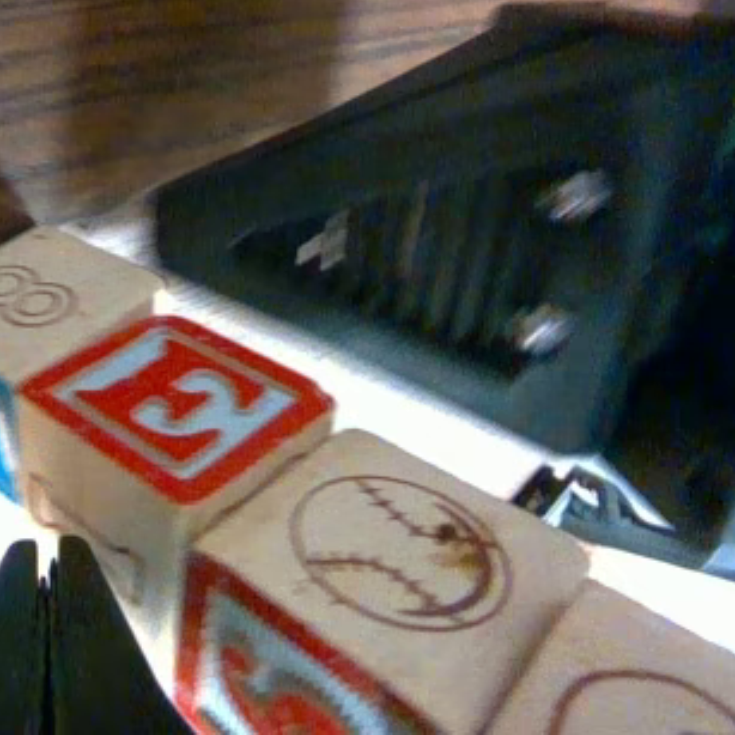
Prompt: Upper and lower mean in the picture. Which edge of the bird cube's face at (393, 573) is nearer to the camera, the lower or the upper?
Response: The lower edge.

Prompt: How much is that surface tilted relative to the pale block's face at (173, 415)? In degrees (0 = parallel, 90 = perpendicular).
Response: 1°.

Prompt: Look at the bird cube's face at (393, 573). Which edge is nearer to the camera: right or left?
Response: The left edge.

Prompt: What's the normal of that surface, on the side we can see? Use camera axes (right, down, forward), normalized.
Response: [0.14, -0.78, -0.61]

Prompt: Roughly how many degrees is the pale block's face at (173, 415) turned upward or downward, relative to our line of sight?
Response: 46° upward.

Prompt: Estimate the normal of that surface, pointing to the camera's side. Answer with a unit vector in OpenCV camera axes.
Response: [0.14, -0.76, -0.63]

